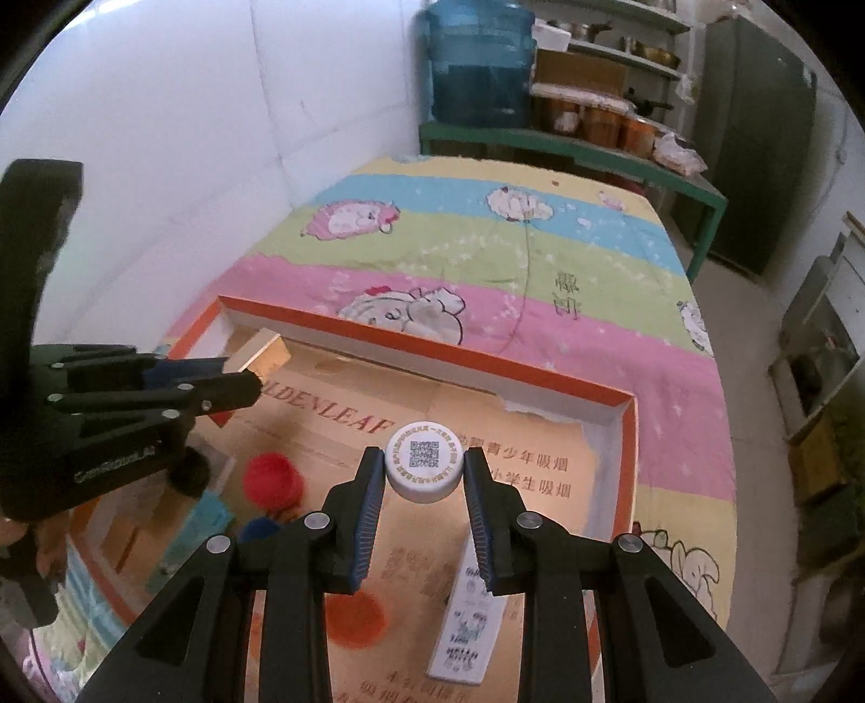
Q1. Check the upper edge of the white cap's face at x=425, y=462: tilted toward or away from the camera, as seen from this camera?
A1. away from the camera

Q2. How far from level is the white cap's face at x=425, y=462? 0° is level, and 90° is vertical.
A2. 1°

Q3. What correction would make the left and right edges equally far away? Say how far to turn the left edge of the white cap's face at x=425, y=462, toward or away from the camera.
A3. turn it 1° toward the camera

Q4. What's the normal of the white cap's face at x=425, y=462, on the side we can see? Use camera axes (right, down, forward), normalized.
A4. x=-0.01, y=-0.65, z=-0.76

